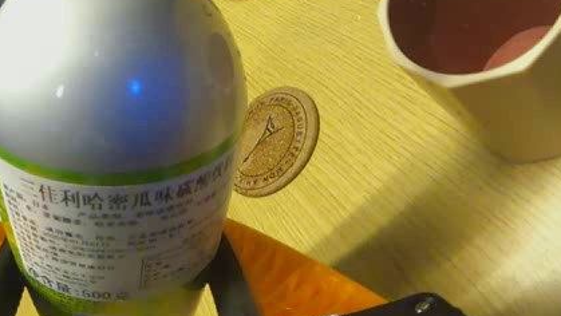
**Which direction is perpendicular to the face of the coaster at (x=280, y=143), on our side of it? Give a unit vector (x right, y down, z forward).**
x=-0.62, y=-0.34, z=-0.71

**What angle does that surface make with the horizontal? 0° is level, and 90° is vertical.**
1 deg

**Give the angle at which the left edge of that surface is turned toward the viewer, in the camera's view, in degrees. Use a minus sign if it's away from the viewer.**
-42

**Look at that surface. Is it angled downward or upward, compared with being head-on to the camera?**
up

